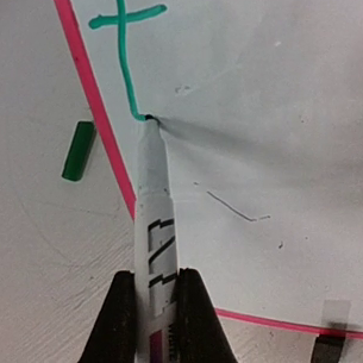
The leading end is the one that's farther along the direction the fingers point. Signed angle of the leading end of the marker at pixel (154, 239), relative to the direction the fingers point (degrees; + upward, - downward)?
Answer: 8
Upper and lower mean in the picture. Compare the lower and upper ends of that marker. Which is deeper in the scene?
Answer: Upper
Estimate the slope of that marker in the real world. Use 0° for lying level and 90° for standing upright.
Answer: 23°
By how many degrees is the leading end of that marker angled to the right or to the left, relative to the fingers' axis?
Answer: Left by 2°
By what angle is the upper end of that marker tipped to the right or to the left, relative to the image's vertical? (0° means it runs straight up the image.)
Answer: Left by 2°
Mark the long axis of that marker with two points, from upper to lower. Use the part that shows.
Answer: (151, 115) and (158, 362)
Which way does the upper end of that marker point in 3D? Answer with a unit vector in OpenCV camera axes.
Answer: x=-0.07, y=-0.75, z=0.65
